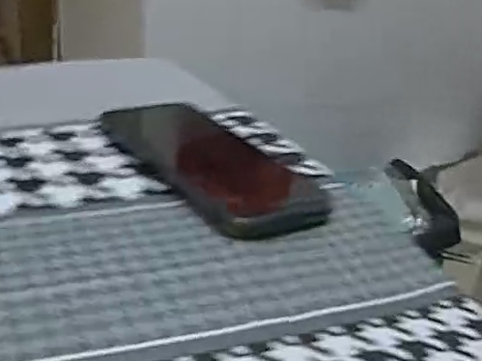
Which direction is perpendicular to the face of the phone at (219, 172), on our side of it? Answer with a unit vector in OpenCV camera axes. [0.14, -0.89, -0.44]
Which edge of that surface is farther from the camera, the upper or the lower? upper
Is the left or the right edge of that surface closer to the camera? left
